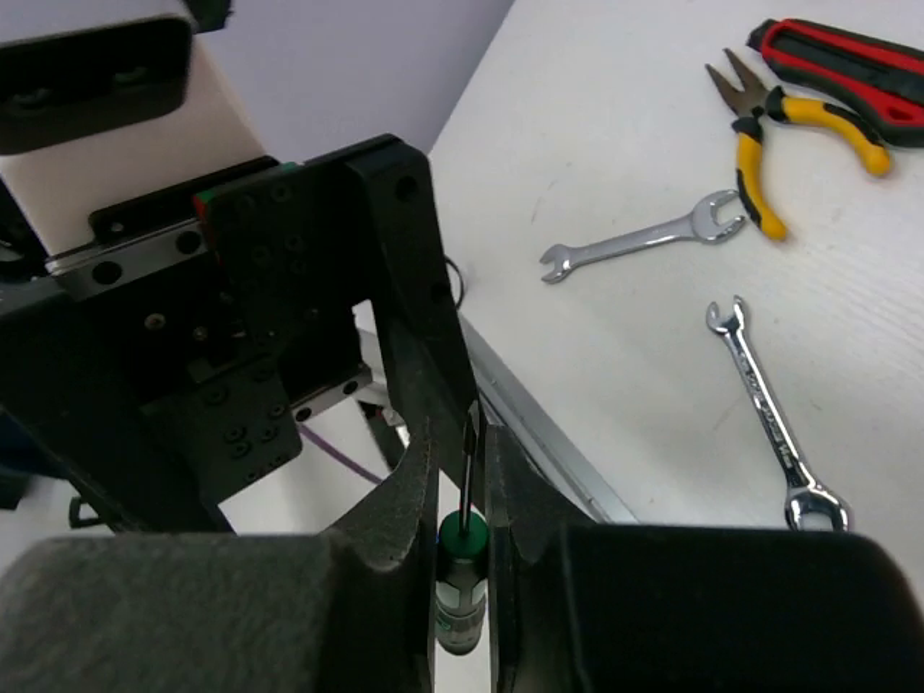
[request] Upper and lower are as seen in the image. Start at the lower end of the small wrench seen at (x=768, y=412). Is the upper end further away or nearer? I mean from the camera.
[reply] further away
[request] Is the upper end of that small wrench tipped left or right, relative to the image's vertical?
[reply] left
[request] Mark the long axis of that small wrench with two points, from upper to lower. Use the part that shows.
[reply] (x=717, y=300) and (x=824, y=536)
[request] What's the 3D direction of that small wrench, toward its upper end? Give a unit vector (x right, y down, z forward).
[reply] x=-0.11, y=-0.82, z=0.56
